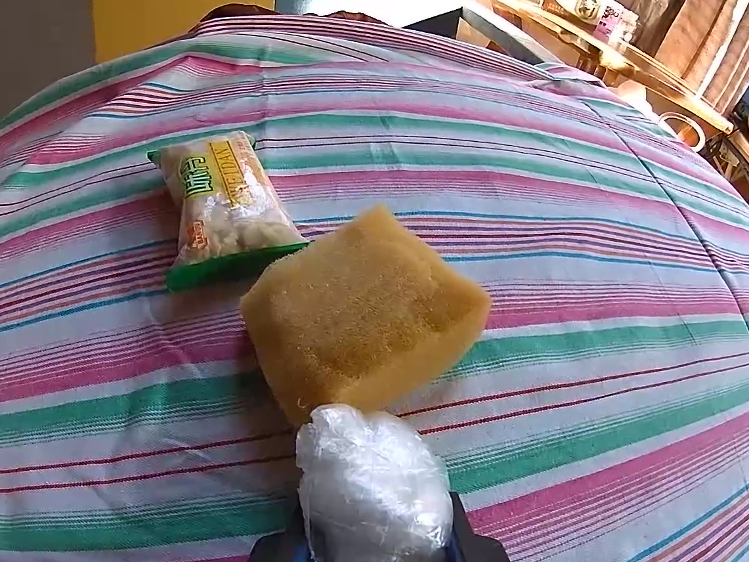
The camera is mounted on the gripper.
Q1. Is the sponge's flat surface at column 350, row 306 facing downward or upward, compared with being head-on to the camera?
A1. up

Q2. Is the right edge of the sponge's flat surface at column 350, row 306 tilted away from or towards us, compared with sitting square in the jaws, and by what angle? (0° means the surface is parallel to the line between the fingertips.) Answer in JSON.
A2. {"direction": "towards", "degrees": 4}

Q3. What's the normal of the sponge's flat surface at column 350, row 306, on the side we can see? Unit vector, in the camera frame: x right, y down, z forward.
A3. [-0.07, -0.57, -0.82]

